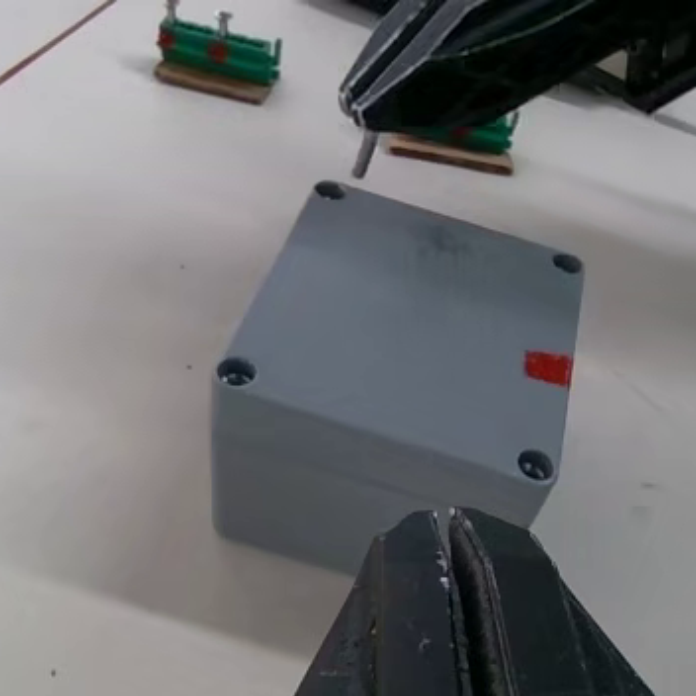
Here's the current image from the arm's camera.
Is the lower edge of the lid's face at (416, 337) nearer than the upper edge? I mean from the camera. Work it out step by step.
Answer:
Normal (right, down, forward): x=0.15, y=-0.70, z=-0.69
Result: yep
